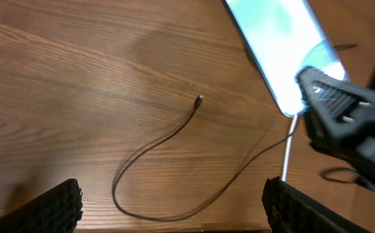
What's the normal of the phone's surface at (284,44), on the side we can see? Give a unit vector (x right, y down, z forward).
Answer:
x=0.09, y=0.06, z=-0.99
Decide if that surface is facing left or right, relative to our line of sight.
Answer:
right
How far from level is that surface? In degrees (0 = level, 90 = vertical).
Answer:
22°
